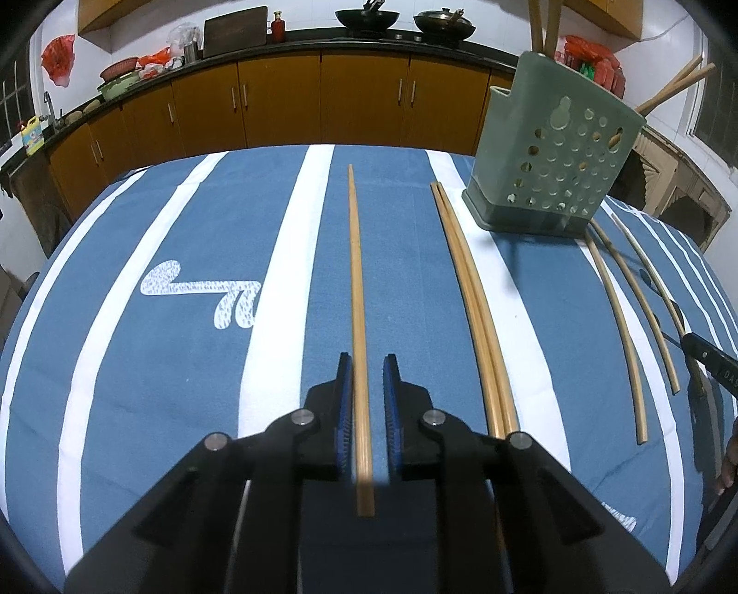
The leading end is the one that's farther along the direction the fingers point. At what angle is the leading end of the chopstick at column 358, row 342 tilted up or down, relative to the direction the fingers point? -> Up by 36°.
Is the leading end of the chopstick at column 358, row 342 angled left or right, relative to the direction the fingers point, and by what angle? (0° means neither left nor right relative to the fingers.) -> Left by 4°.
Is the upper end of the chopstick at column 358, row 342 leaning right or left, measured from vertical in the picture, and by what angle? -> Left by 3°.
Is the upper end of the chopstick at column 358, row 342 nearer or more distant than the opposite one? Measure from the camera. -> More distant.
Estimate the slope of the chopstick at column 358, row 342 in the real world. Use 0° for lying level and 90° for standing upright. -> 1°.
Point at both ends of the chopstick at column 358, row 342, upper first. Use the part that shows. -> column 352, row 164 and column 368, row 516
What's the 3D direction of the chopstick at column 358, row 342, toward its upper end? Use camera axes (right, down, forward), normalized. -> (-0.06, -0.78, 0.62)
